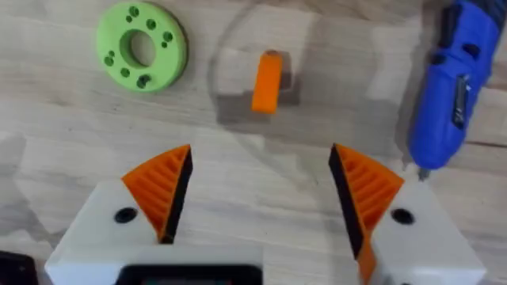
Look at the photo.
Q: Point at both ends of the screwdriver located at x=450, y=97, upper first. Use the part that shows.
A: x=480, y=0 and x=425, y=180
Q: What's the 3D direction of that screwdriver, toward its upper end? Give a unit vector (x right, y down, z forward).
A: [0.11, -0.95, -0.30]
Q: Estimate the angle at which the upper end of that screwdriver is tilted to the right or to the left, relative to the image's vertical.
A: 17° right
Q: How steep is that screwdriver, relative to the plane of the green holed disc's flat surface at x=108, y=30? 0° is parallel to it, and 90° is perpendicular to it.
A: 4°
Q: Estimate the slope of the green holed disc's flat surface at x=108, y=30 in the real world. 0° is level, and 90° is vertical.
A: 1°
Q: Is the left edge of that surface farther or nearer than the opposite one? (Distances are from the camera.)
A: Farther
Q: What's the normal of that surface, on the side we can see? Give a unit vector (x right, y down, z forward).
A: [-0.09, 0.35, -0.93]
